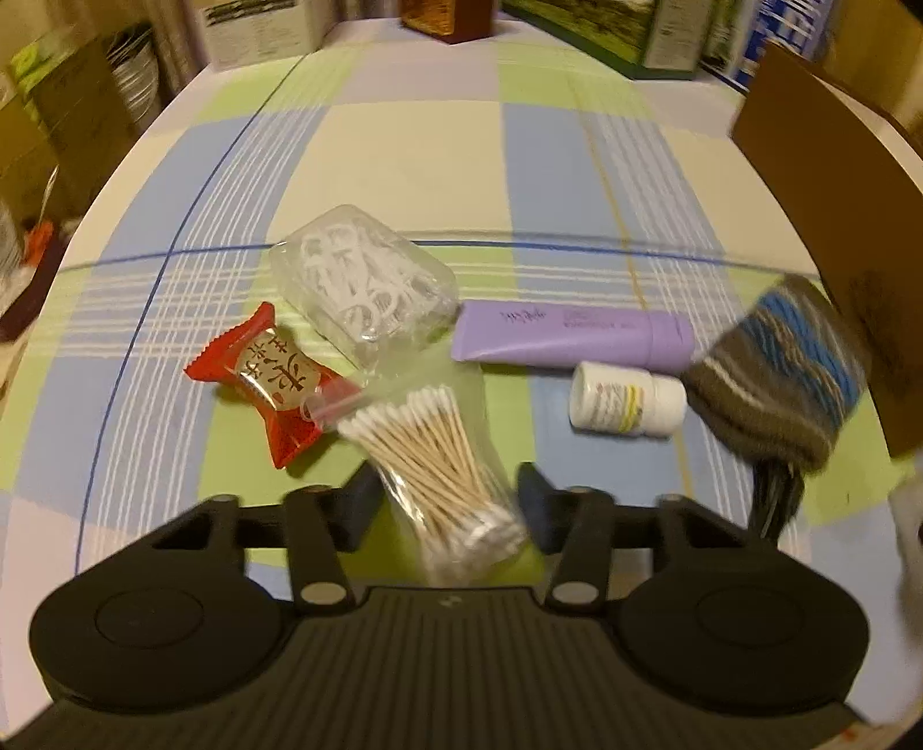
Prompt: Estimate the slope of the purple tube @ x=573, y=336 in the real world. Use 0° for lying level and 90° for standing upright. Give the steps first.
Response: Ends: left x=452, y=329; right x=693, y=345
Axis, right to left (right, down, forward): x=-0.97, y=-0.08, z=0.24
Up: x=0.04, y=-0.45, z=-0.89
Result: 13 deg

